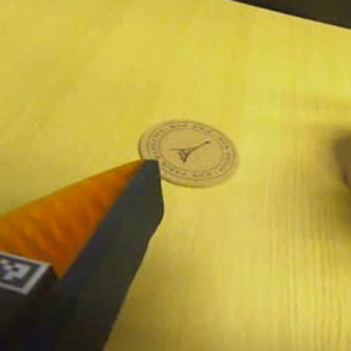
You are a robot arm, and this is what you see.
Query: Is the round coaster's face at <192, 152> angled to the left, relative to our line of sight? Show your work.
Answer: Normal (right, down, forward): [0.17, -0.58, -0.80]
Result: no
